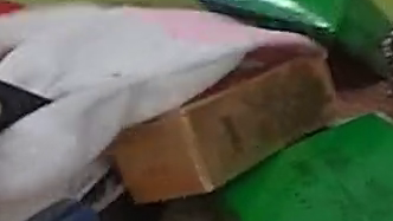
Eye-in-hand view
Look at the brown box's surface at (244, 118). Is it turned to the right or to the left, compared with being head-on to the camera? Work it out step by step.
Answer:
Normal (right, down, forward): x=0.74, y=0.10, z=-0.67
Result: To the right.
